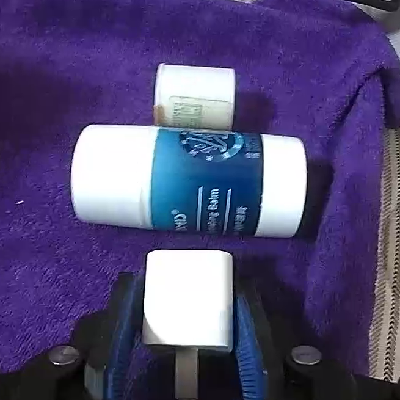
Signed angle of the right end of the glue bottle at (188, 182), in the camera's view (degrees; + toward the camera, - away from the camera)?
4

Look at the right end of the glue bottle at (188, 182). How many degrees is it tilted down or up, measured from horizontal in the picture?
6 degrees down

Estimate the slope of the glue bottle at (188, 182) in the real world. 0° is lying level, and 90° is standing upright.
0 degrees

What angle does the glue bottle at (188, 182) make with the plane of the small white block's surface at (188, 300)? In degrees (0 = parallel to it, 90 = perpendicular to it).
4 degrees

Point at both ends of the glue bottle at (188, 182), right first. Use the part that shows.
(306, 194) and (71, 170)

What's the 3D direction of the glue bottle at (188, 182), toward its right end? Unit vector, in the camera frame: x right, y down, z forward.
(0.99, 0.11, -0.03)

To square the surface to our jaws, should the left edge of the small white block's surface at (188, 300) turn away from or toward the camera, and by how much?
turn it 5 degrees toward the camera

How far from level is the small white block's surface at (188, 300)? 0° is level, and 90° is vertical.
4 degrees

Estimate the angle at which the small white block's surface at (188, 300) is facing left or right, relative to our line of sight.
4 degrees left

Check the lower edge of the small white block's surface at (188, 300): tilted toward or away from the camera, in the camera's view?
toward

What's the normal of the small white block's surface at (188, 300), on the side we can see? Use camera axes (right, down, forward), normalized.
(-0.04, -0.48, -0.88)

